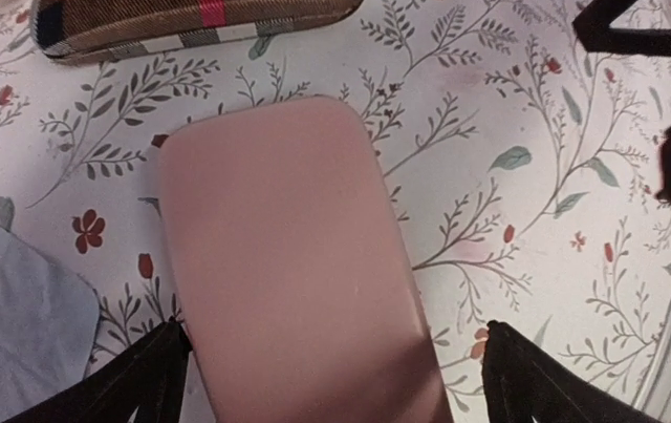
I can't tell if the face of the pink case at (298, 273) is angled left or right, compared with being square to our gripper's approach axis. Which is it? Right
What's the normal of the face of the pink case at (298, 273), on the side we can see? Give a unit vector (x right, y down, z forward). (0.12, -0.19, -0.97)
